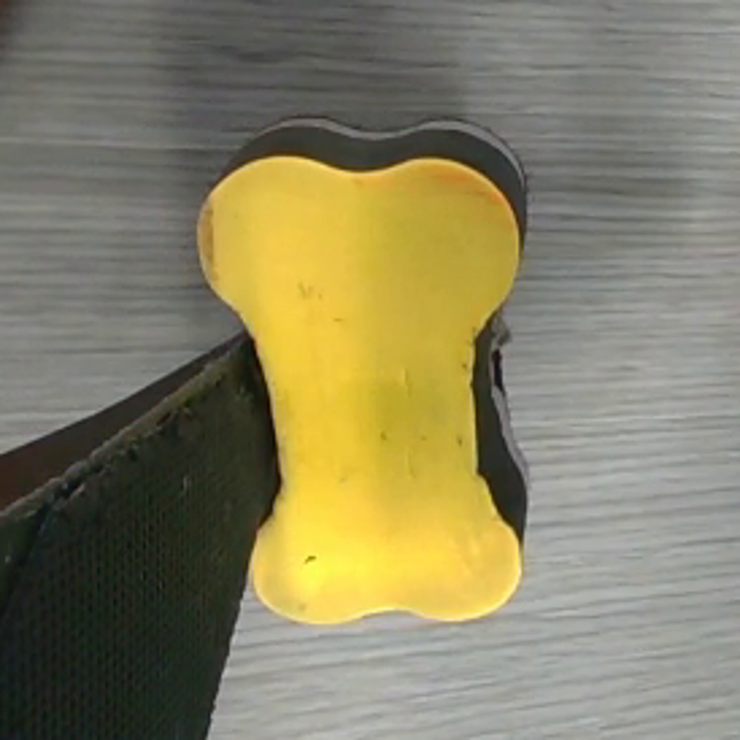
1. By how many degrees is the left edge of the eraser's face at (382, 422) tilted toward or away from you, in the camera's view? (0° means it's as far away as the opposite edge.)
6° away from me
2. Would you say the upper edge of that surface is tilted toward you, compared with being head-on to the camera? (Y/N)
Y
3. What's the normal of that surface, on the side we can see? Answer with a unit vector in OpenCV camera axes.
x=-0.10, y=0.52, z=-0.85
